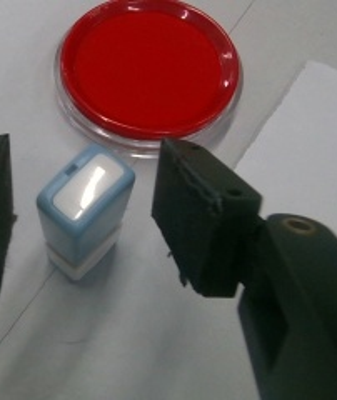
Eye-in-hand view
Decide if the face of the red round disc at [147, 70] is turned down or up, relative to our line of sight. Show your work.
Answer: Normal (right, down, forward): (0.24, -0.36, -0.90)
Result: Up
